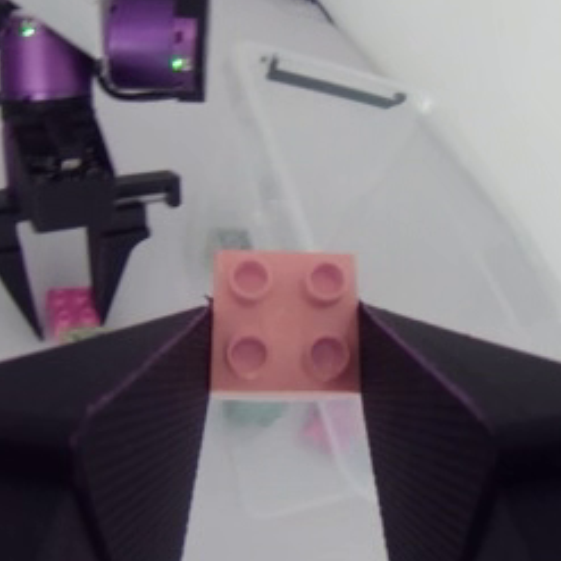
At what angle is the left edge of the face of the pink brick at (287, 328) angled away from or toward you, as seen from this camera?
Toward by 3°.

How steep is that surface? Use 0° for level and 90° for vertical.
34°.

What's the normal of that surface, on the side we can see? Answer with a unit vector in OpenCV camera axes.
x=0.04, y=-0.18, z=-0.98

